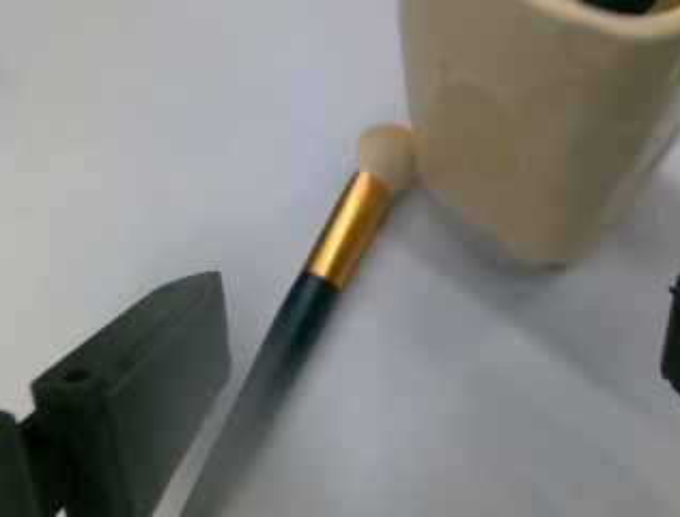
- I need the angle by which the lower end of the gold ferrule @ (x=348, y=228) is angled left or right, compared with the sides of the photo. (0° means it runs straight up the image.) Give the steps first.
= Ends: lower (x=321, y=279); upper (x=376, y=177)
Result: Left by 28 degrees
